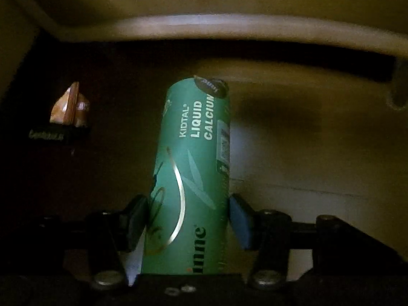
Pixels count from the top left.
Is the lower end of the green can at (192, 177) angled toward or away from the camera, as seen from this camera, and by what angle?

toward by 23°

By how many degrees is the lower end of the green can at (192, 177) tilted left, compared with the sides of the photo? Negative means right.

3

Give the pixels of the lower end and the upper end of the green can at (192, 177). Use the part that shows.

(187, 277) and (197, 76)

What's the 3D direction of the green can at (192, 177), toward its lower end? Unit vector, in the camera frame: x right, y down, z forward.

x=-0.03, y=0.91, z=-0.42

